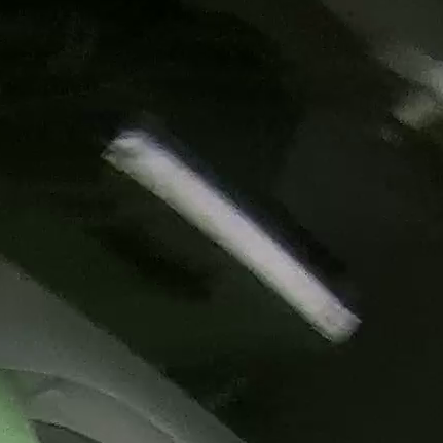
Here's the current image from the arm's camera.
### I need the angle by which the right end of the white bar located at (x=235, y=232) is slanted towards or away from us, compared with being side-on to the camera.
away from us by 12°

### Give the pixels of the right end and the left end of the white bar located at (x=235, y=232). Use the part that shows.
(x=349, y=337) and (x=115, y=137)

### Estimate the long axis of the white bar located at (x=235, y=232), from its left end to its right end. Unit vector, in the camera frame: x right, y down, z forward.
[0.73, 0.66, 0.17]

